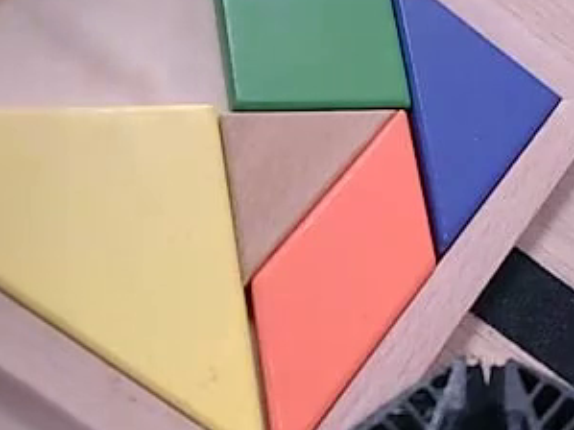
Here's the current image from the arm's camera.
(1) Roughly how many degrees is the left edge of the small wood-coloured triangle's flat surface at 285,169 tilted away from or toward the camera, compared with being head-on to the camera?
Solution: Toward by 6 deg.
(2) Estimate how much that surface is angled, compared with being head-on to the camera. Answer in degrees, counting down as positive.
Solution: -26
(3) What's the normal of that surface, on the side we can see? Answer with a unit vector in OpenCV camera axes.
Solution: [0.09, -0.40, -0.91]
